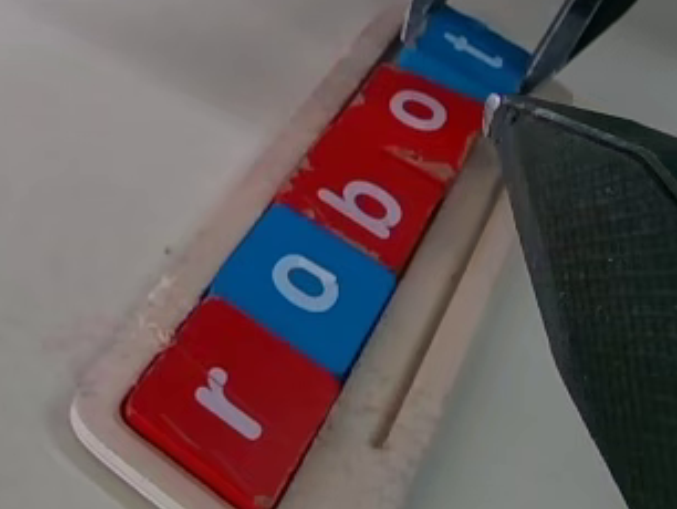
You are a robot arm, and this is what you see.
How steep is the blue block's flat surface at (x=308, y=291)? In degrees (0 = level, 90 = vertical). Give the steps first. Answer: Normal (right, down, forward): [0.34, -0.57, -0.75]
Up: [0.35, -0.56, -0.75]
Result: 1°
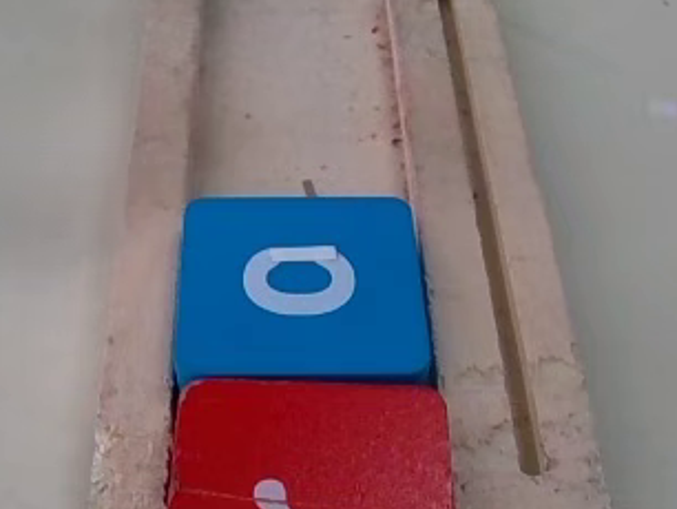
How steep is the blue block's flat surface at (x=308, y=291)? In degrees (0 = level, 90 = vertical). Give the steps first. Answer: Normal (right, down, forward): [0.05, -0.71, -0.70]
Up: [0.06, -0.72, -0.70]
Result: 1°
